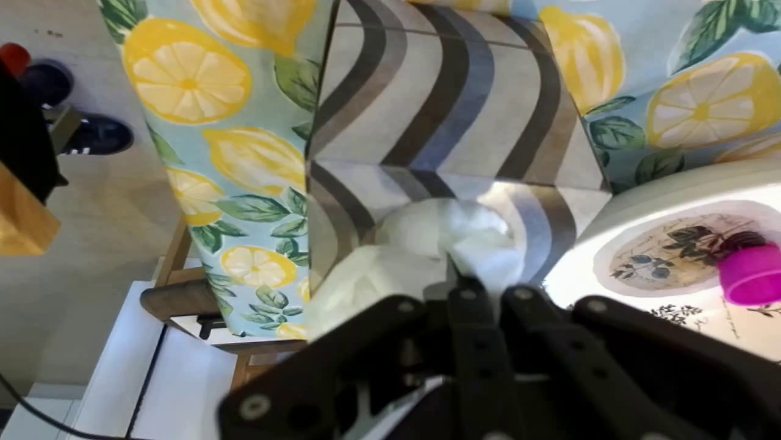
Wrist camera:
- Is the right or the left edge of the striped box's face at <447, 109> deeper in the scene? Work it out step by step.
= Normal (right, down, forward): (0.14, -0.62, -0.77)
Result: The right edge
